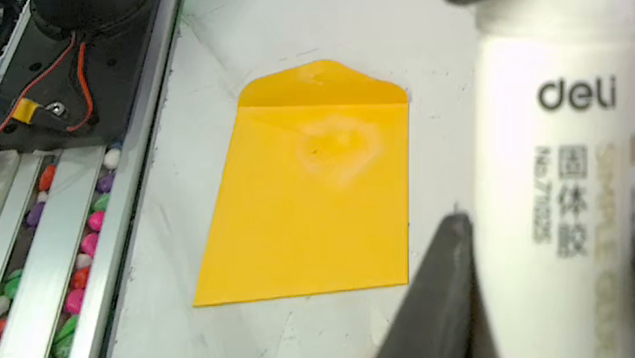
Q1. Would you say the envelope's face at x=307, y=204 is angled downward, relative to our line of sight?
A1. No.

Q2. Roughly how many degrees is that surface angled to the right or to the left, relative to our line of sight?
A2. 4° to the left.

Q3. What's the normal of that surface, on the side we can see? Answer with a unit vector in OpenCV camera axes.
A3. x=-0.04, y=-0.45, z=-0.89

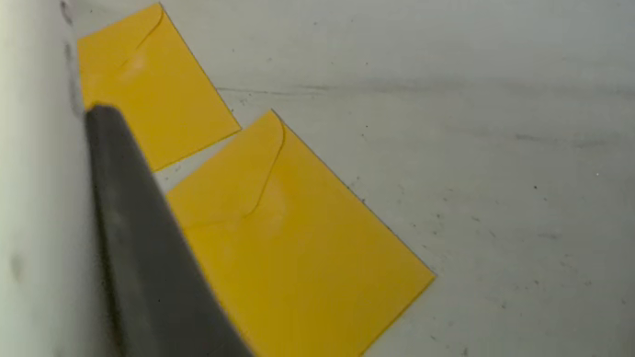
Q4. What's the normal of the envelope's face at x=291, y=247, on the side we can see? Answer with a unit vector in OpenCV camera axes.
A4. x=0.09, y=-0.49, z=-0.87

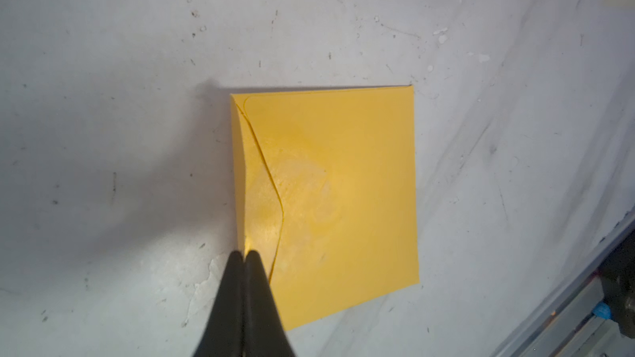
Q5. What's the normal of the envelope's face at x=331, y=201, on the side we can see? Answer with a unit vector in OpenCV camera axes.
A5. x=0.53, y=0.25, z=-0.81

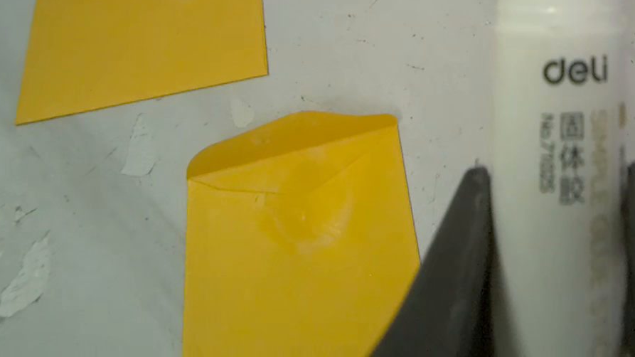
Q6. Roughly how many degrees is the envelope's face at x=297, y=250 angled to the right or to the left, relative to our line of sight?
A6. 1° to the right.

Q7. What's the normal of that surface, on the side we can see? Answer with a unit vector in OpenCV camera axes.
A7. x=0.04, y=-0.21, z=-0.98

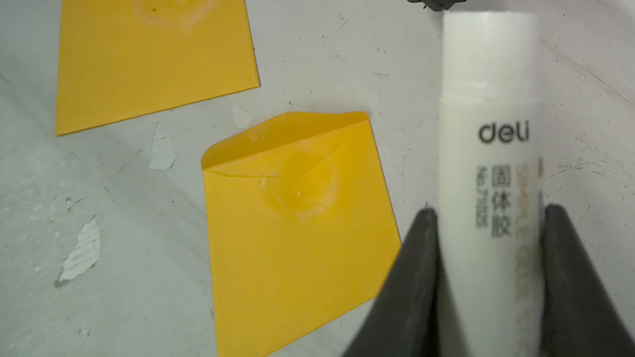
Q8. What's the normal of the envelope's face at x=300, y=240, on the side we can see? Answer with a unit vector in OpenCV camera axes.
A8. x=-0.01, y=-0.20, z=-0.98

